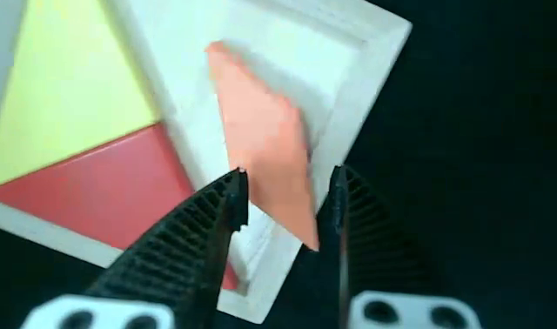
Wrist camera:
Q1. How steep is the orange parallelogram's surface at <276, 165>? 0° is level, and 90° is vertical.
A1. 5 deg

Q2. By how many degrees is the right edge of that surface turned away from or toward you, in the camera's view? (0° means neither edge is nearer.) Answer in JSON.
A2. {"direction": "toward", "degrees": 4}

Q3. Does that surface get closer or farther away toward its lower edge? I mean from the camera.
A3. Farther away

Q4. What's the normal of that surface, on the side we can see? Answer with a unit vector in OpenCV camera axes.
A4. x=-0.06, y=0.32, z=-0.95

